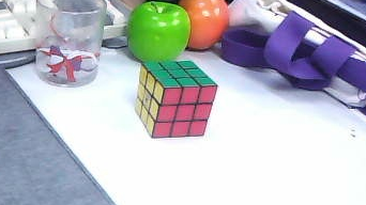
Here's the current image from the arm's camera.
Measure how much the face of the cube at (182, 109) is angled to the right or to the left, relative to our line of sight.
27° right.
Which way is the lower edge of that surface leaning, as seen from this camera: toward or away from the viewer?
Away.
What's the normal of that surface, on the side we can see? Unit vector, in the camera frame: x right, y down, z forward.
[0.40, 0.48, -0.78]
